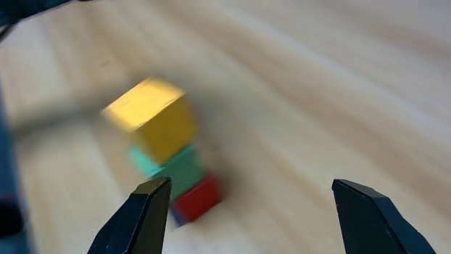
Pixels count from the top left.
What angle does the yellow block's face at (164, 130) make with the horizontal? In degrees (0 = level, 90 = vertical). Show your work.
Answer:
Normal (right, down, forward): (0.64, 0.37, -0.67)
Up: (-0.17, -0.71, -0.68)
Result: 85 deg
